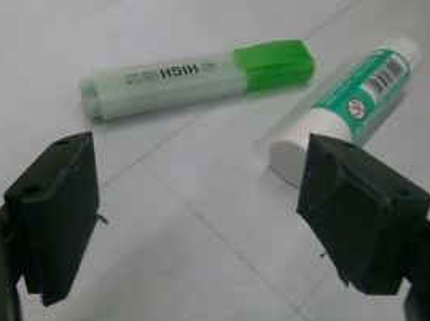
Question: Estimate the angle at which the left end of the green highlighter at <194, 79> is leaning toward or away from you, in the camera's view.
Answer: 18 degrees toward

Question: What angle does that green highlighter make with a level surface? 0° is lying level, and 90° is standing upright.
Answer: 1 degree

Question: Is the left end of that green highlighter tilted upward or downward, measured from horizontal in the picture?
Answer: down

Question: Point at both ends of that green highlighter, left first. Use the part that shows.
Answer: <82, 99> and <314, 59>

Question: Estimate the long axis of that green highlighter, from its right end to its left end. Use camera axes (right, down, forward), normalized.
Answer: [-0.93, 0.20, -0.29]

